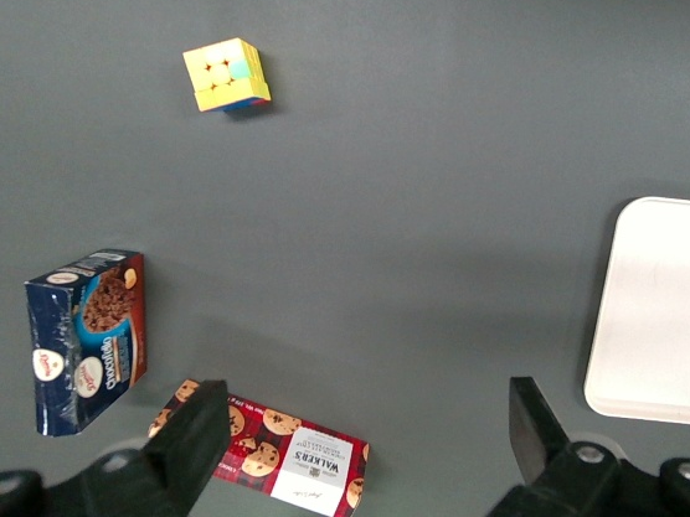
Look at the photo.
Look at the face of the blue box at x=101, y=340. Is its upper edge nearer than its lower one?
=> Yes.
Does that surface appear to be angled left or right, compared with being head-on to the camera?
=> Right.
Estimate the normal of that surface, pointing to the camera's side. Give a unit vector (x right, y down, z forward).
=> x=0.96, y=0.12, z=-0.23
